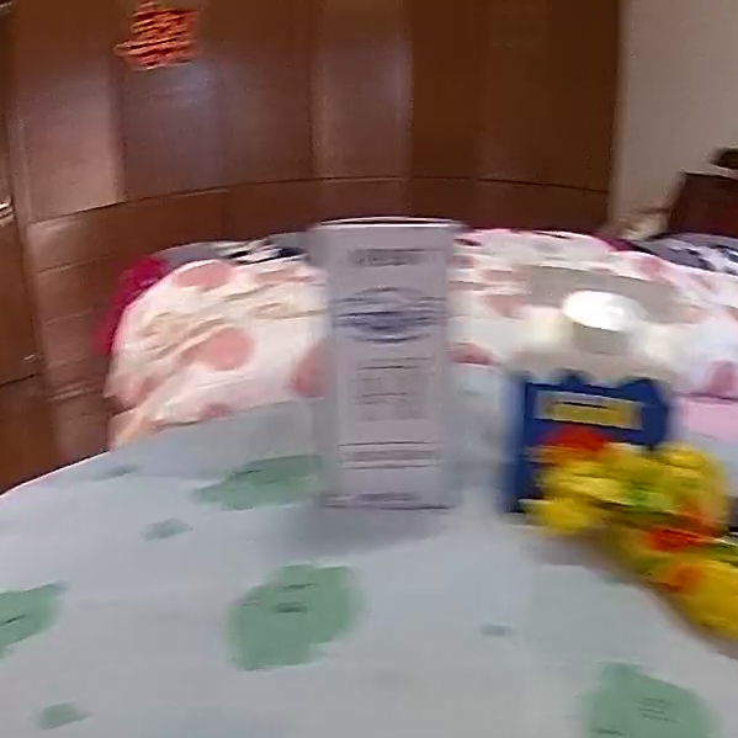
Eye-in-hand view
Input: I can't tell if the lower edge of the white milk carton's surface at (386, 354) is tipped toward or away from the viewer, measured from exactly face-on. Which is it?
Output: away from the viewer
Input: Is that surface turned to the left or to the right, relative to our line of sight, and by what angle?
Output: 1 degree to the left
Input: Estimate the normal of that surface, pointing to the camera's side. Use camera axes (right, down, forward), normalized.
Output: [-0.03, 0.24, -0.97]
